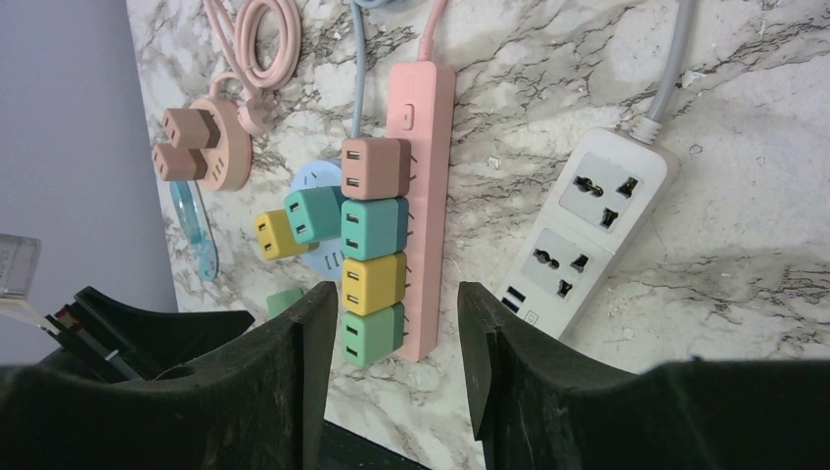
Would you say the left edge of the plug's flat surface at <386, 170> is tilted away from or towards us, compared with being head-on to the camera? towards
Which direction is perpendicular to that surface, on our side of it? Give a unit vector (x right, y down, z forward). (0.75, 0.19, -0.63)
